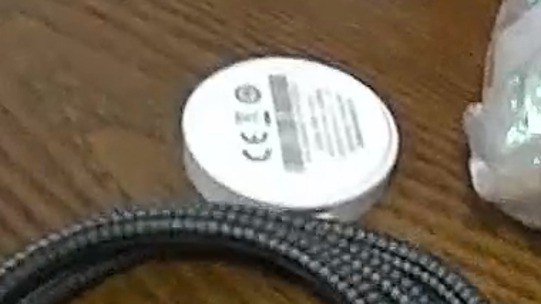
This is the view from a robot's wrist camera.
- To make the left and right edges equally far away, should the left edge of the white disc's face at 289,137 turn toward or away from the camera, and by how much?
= Turn it away from the camera by 7 degrees.
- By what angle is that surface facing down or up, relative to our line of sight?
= Up by 45 degrees.
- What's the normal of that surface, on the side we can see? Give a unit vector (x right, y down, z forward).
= (0.08, -0.70, -0.71)
